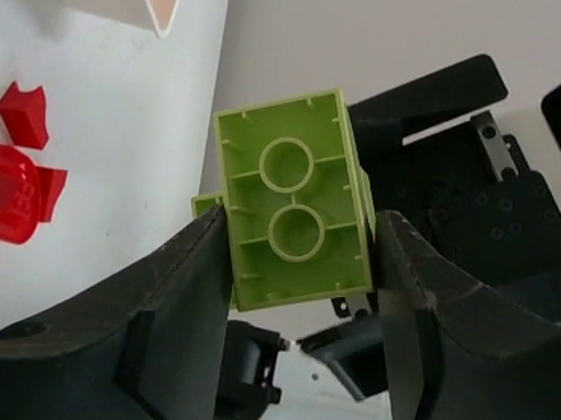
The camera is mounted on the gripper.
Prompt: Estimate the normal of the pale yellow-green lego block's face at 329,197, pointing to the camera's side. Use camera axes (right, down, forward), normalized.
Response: x=-0.20, y=-0.13, z=-0.97

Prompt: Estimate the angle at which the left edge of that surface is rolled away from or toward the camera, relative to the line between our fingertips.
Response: away by 6°

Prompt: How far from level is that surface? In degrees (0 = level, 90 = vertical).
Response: 82°

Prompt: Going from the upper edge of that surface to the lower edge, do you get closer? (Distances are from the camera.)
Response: yes

